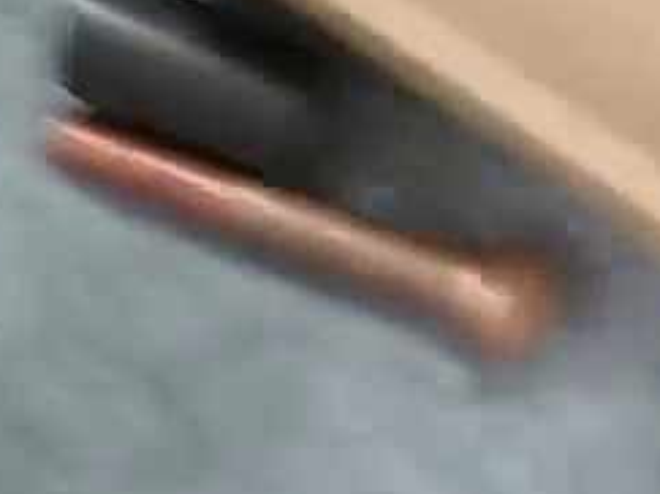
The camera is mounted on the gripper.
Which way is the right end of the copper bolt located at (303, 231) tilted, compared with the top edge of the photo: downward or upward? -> down
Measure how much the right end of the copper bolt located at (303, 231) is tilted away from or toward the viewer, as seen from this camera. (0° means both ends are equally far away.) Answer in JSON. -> {"direction": "toward", "degrees": 4}
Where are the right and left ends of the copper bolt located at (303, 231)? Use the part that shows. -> (549, 326) and (46, 130)
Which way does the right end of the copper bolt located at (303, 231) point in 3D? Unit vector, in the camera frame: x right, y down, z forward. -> x=0.93, y=0.35, z=-0.04
